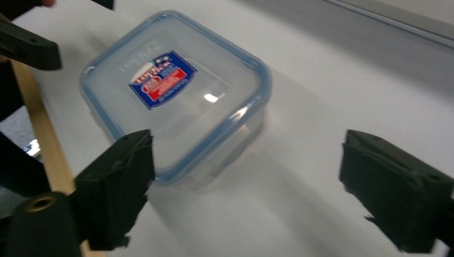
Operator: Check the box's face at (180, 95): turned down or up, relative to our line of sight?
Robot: Up.
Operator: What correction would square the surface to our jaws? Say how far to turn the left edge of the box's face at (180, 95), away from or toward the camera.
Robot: Turn it toward the camera by 14 degrees.
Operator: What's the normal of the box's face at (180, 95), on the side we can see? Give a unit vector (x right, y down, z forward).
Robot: (-0.23, -0.45, -0.86)
